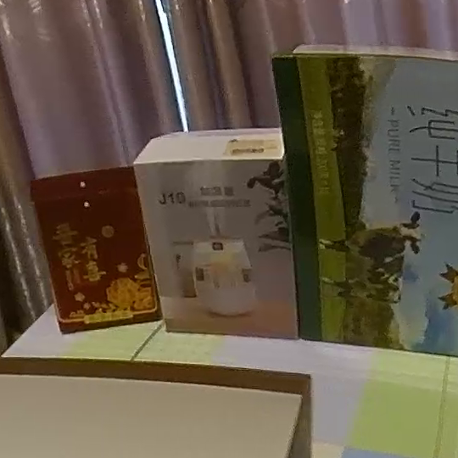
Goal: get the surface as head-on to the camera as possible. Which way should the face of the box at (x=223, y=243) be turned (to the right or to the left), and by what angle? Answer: Turn it right by 14 degrees.
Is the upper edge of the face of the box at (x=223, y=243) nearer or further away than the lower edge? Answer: Nearer.
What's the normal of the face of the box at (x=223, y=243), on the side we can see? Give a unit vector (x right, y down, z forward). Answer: x=-0.21, y=0.35, z=-0.91
